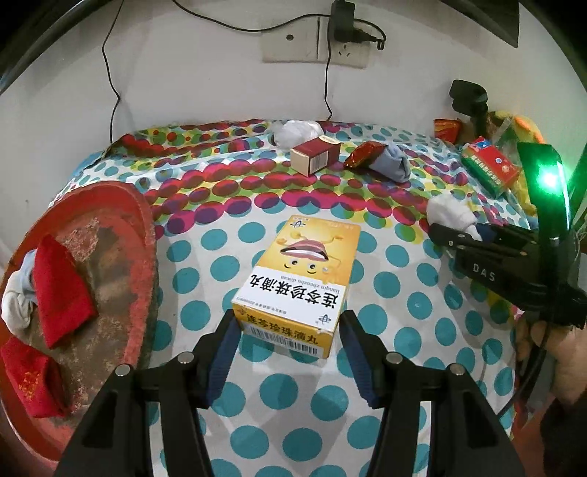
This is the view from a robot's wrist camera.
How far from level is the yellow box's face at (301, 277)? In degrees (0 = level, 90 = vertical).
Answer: 14 degrees
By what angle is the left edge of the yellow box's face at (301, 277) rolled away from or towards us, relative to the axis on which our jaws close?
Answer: away by 1 degree
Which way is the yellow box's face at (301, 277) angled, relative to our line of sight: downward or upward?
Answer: up
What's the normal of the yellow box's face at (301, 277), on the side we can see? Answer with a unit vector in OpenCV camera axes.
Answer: [0.01, -0.80, -0.60]
